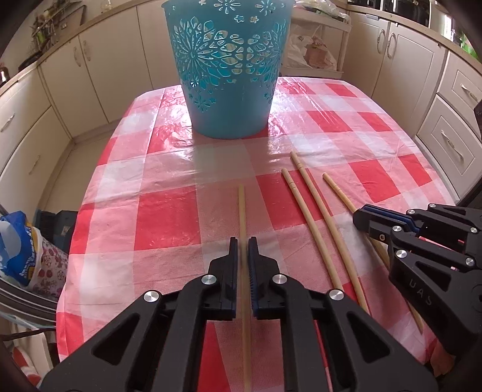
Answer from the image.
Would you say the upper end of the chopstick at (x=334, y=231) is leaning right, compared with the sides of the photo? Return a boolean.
False
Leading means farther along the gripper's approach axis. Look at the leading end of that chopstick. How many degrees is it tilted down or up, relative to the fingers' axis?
Up by 39°.
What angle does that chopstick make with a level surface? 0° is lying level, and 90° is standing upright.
0°.
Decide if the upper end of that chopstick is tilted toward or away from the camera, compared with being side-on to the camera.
Away.
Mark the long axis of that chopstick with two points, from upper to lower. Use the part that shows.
(x=290, y=151) and (x=366, y=315)
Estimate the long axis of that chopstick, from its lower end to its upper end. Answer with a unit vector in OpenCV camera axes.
[-0.24, -0.79, 0.56]
